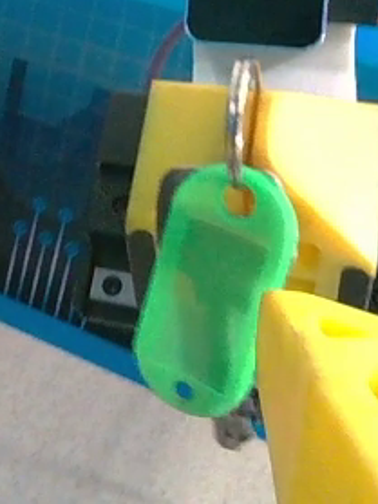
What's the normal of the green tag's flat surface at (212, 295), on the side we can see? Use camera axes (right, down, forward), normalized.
(-0.36, 0.34, -0.87)
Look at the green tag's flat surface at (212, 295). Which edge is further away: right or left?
The left edge
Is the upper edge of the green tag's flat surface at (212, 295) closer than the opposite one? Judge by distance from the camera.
Yes
